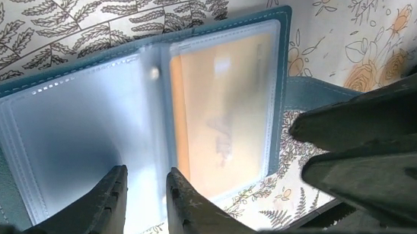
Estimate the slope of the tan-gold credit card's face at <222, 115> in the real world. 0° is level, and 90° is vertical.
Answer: 1°
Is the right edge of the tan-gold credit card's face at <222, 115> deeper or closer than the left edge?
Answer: deeper
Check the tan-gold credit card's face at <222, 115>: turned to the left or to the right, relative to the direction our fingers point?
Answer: to the right
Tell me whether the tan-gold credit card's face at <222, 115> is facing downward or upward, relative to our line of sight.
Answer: downward
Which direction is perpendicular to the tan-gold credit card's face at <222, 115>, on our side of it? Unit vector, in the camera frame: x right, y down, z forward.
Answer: [0.61, 0.35, -0.71]
